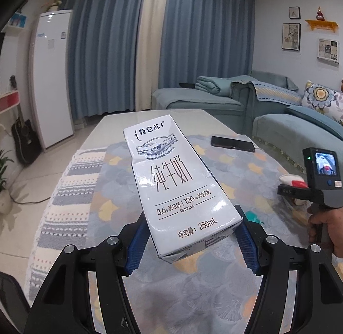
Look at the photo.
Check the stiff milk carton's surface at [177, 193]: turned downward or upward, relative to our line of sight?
Up
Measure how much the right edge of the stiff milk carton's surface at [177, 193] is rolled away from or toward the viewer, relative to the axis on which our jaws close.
Toward by 4 degrees
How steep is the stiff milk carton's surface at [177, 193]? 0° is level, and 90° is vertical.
20 degrees
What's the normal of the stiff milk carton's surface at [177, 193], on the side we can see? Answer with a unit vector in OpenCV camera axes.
[-0.17, -0.62, -0.77]
